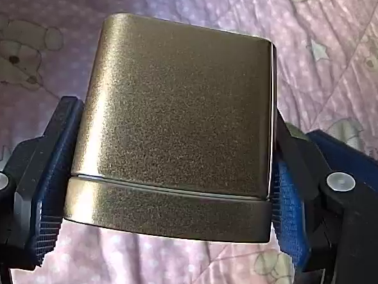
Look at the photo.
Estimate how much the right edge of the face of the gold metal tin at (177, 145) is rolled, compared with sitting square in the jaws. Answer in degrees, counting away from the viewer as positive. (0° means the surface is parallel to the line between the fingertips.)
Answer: 2
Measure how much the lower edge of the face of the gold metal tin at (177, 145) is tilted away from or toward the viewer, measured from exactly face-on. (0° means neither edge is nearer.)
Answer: 8° toward
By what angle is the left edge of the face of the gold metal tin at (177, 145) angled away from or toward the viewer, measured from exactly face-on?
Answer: 5° toward
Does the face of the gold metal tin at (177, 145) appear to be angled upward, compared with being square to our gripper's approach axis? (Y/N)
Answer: Y
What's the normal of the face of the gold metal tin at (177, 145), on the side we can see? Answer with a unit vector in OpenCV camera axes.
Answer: x=0.12, y=-0.14, z=-0.98
